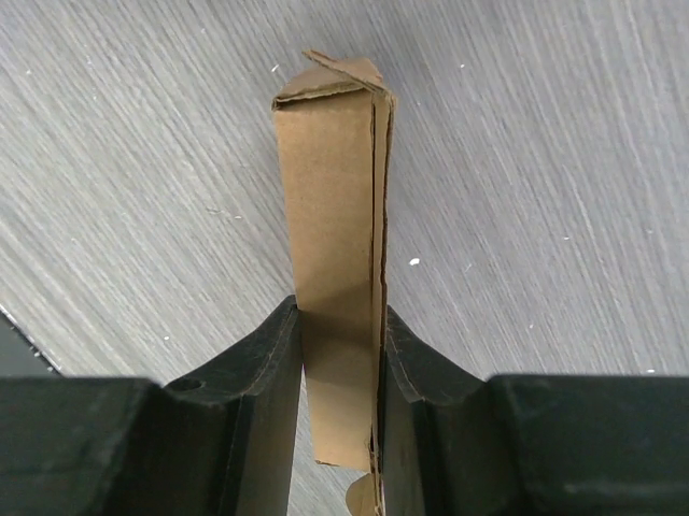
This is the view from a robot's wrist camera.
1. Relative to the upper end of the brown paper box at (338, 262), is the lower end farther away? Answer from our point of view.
yes
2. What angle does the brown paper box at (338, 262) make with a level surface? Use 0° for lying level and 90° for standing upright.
8°
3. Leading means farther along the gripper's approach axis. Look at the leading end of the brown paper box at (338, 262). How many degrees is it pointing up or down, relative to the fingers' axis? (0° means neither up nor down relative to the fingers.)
up by 66°
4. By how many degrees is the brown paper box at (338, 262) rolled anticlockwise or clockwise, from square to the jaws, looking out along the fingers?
anticlockwise by 2°
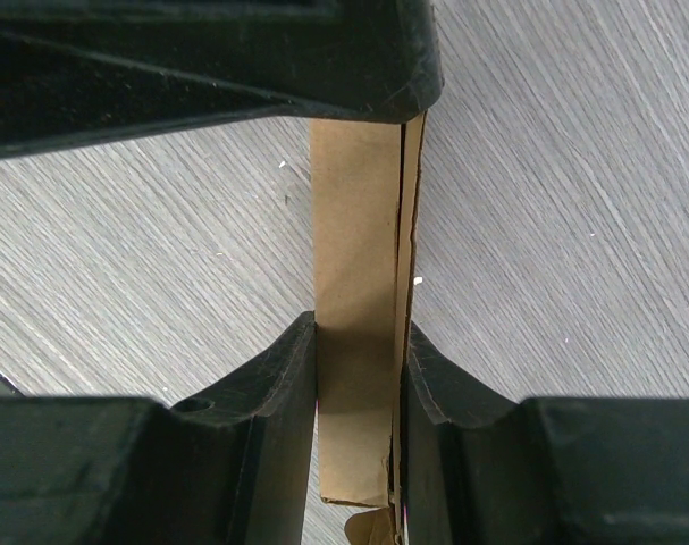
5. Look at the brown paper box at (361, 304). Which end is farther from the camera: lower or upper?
the lower end
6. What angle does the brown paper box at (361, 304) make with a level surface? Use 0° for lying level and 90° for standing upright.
1°
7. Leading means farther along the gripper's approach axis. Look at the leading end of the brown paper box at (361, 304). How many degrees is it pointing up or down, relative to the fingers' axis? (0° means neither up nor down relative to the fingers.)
up by 57°
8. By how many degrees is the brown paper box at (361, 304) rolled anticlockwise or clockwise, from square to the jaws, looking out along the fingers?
clockwise by 3°
